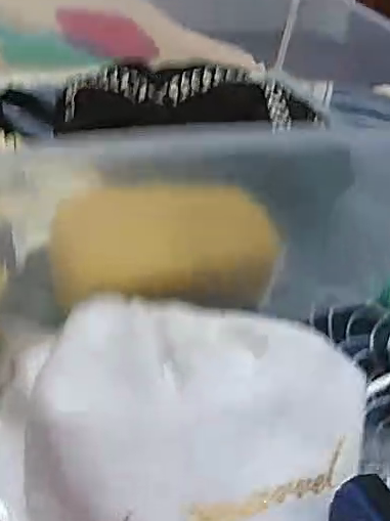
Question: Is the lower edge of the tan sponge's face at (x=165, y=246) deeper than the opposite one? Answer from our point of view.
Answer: Yep.

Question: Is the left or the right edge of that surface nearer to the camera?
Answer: Left.

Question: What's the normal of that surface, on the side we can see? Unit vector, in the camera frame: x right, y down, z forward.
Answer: [0.45, 0.68, -0.58]

